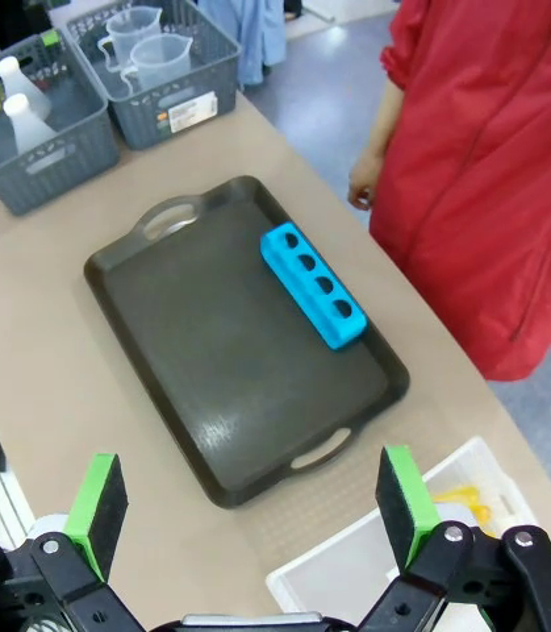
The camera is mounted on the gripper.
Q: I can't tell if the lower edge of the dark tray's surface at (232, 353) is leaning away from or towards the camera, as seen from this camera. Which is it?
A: towards
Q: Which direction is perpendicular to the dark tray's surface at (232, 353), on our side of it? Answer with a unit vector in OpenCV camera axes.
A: (0.03, -0.38, -0.93)
